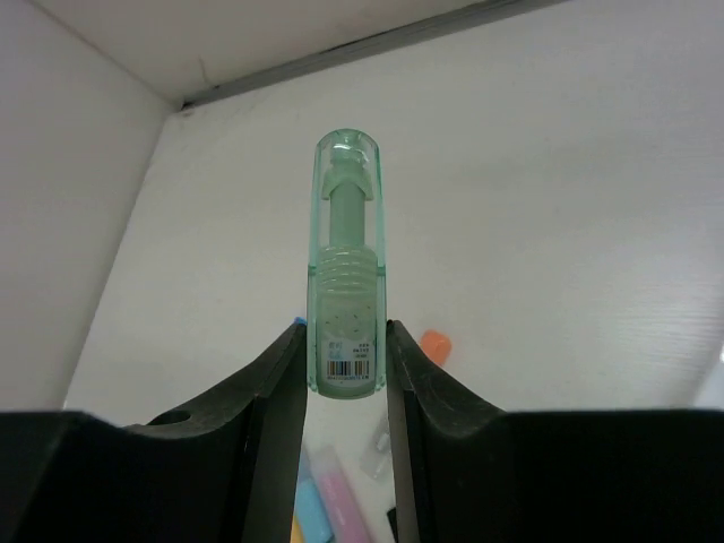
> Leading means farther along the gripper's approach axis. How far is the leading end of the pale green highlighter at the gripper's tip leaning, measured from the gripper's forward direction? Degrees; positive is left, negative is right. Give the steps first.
Ends: upper (x=347, y=129); lower (x=349, y=398)
Axis, lower to upper (right, down, forward): x=-0.01, y=-0.99, z=0.11
Fingers: x=0.00, y=-0.76, z=0.65
Result: 0
